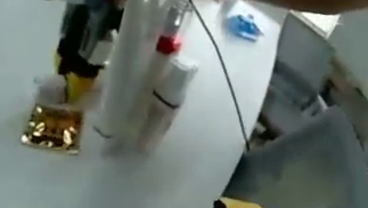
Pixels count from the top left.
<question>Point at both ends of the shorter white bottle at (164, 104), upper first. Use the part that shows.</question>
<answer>(185, 57) and (141, 150)</answer>
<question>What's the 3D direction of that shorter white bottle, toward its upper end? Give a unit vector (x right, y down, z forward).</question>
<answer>[0.41, -0.75, -0.52]</answer>
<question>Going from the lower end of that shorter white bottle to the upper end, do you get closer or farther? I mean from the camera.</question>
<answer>closer</answer>
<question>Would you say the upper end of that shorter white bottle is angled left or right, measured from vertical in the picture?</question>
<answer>right</answer>
